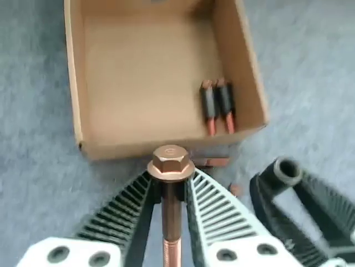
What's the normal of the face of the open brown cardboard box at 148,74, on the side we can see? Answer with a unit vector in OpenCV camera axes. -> (0.17, -0.24, -0.96)
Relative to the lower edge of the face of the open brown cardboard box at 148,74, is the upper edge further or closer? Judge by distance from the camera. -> Further.
